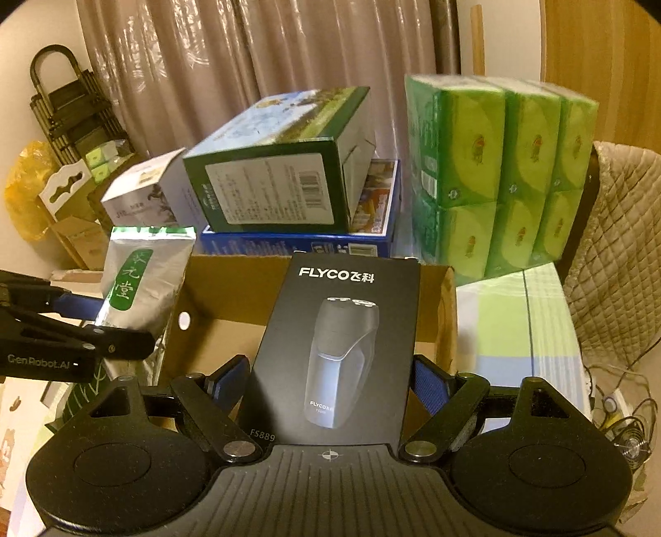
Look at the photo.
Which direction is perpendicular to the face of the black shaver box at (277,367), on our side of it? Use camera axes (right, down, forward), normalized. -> (-0.16, -0.58, -0.80)
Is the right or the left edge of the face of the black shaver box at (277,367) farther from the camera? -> Left
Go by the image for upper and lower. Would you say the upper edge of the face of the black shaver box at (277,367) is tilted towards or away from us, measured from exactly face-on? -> Away
